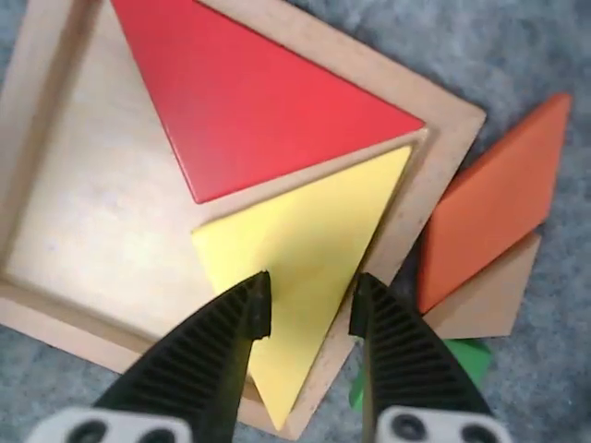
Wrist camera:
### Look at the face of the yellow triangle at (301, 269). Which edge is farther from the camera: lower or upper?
the lower edge

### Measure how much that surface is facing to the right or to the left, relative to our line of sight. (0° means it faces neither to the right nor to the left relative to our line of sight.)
to the left by 2°

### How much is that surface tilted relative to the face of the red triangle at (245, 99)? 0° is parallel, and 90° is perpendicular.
1°

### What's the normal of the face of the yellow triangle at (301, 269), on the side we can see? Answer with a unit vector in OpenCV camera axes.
(-0.04, 0.24, -0.97)

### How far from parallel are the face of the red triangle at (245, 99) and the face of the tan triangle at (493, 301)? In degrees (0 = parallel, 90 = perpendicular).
6°

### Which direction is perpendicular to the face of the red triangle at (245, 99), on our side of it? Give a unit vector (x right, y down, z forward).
(-0.04, 0.26, -0.97)

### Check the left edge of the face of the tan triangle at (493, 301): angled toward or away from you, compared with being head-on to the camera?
toward me

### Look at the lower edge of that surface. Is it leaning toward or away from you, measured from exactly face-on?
away from me

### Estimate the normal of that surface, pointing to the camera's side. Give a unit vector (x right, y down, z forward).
(0.07, 0.25, -0.97)

